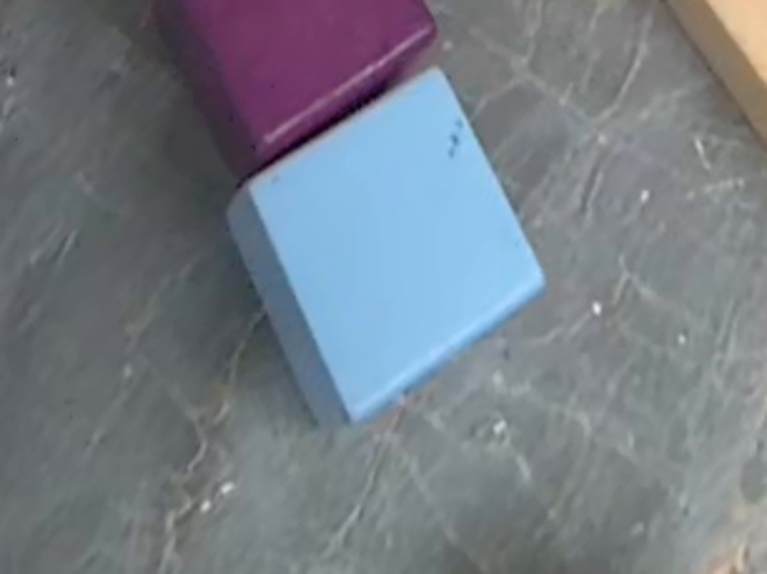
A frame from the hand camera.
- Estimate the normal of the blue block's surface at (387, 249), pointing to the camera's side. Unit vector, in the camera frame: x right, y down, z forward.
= (0.18, -0.08, -0.98)
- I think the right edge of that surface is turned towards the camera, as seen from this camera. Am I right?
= No
